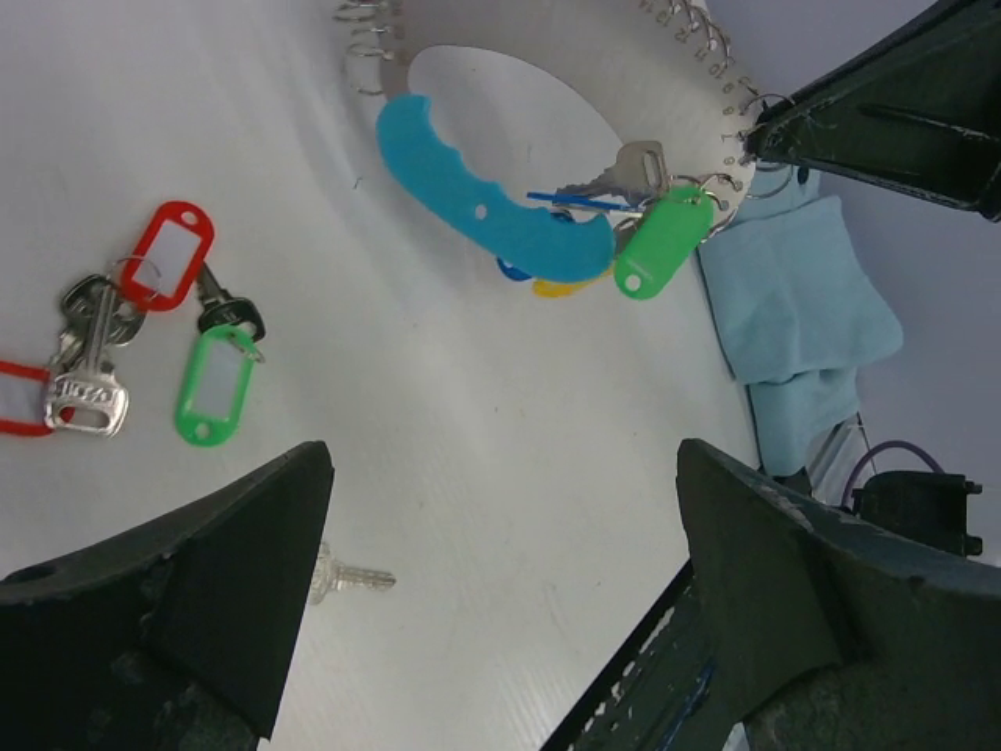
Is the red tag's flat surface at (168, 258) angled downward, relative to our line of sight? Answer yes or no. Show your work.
Normal (right, down, forward): (0.67, -0.23, -0.70)
Result: No
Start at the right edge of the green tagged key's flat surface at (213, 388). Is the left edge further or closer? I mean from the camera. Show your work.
Normal (right, down, forward): (0.68, -0.12, -0.72)
Result: Closer
